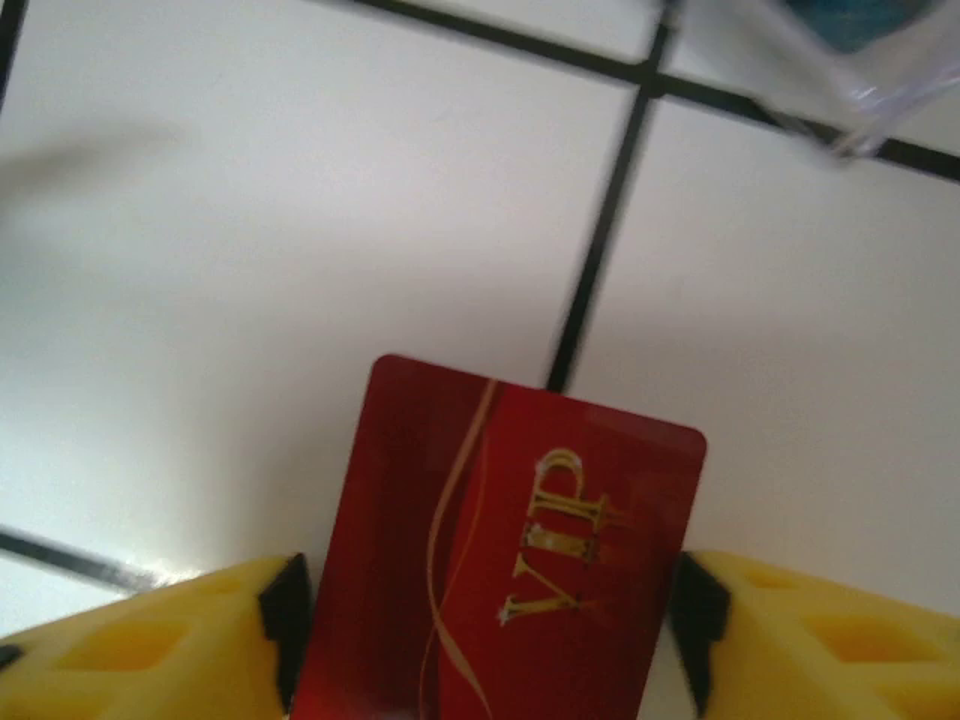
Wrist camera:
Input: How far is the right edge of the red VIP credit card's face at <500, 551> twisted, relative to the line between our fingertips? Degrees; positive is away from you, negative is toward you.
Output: -1
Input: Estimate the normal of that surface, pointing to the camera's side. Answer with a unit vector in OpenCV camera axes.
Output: x=-0.02, y=0.00, z=-1.00
